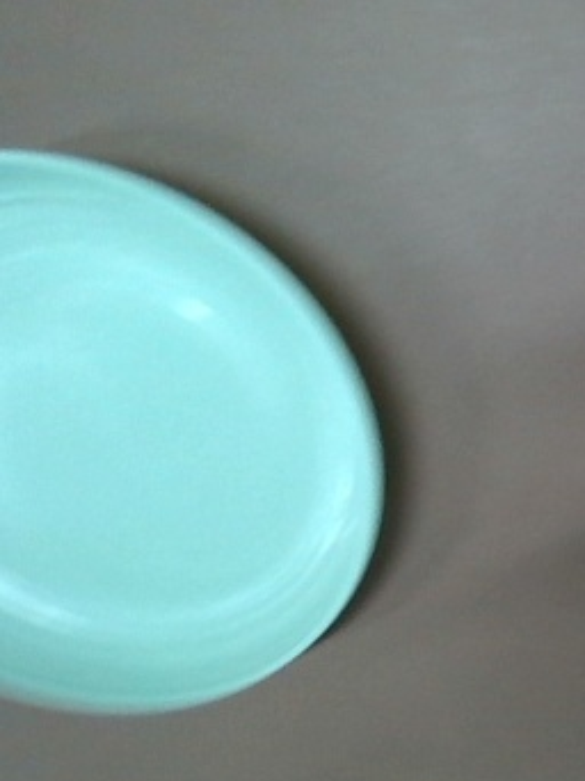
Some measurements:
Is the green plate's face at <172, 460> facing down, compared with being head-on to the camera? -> Yes
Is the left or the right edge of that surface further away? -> Left
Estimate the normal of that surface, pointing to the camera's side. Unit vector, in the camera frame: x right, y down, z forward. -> [-0.38, 0.21, -0.90]
